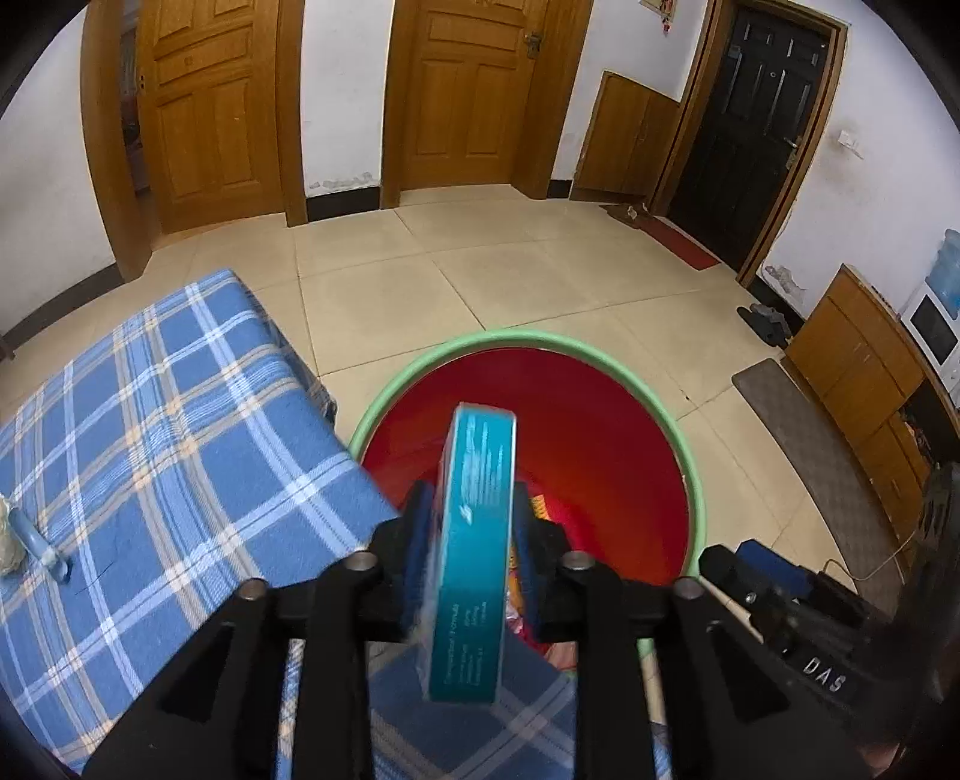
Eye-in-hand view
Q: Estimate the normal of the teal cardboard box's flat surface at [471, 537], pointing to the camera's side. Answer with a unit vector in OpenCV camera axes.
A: (0.18, -0.62, -0.77)
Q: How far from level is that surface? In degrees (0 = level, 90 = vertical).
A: 3°
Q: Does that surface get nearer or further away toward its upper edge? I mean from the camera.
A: further away
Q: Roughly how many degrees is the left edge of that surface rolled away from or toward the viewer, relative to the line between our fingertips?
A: toward the viewer by 9°
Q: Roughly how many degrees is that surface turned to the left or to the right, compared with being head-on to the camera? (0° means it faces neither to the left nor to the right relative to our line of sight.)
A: to the right by 10°
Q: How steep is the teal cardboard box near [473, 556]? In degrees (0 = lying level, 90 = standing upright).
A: 1°
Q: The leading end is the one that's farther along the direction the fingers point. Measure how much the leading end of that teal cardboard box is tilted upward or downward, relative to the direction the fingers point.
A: upward by 37°
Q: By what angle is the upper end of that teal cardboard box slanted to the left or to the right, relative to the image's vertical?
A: to the right by 5°
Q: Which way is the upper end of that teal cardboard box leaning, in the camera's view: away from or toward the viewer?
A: away from the viewer
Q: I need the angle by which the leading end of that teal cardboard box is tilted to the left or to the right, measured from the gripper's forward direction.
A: to the right by 6°
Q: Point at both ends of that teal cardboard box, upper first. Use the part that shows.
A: [485, 405] and [459, 703]
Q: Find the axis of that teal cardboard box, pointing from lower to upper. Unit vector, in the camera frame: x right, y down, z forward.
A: (0.07, -0.77, 0.63)
